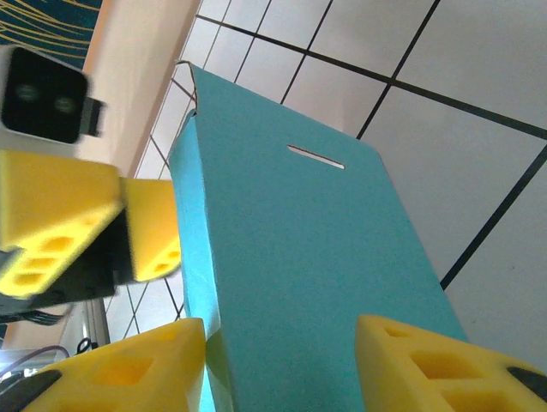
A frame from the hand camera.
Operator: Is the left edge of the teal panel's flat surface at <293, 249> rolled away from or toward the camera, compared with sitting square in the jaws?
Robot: Toward.
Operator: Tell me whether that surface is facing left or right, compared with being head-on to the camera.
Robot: Right.
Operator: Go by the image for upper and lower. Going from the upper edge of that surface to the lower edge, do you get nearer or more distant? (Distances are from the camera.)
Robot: Nearer.
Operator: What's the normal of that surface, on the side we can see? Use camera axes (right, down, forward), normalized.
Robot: x=0.59, y=-0.52, z=-0.63
